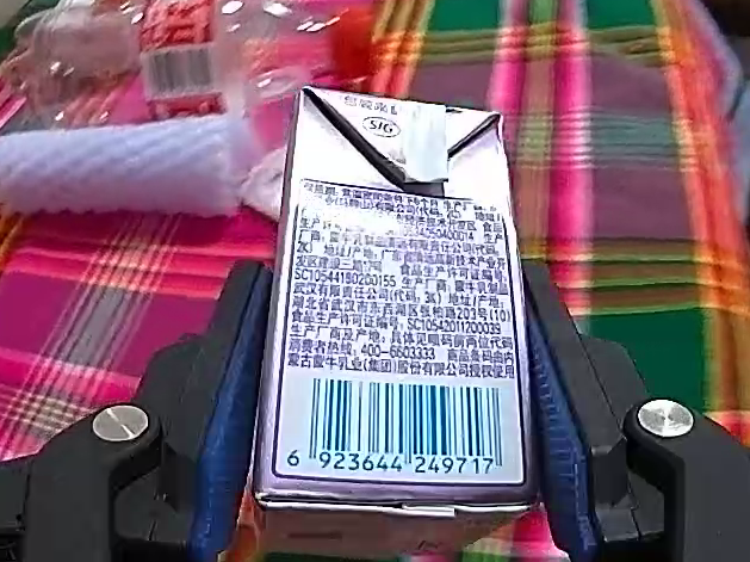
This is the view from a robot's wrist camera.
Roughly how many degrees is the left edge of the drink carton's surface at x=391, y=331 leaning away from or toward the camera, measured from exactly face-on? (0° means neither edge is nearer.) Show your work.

Normal (right, down, forward): (0.10, -0.45, -0.89)
Result: Toward by 8°

